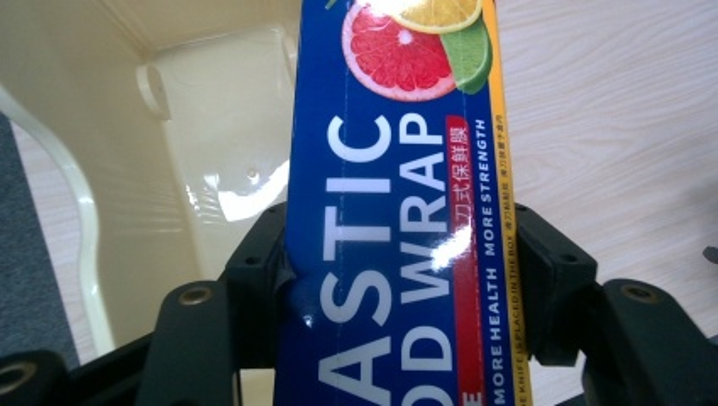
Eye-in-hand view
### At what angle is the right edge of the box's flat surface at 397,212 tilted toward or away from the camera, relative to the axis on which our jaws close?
0°

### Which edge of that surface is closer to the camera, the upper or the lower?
the lower edge

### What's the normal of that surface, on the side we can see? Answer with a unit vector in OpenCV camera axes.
x=0.00, y=-0.26, z=-0.97

